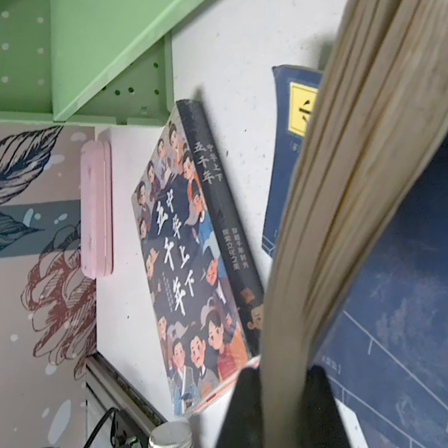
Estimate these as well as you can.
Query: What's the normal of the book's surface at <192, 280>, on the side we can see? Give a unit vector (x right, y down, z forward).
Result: x=-0.87, y=0.08, z=-0.48
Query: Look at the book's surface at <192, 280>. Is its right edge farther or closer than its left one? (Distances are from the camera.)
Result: Closer
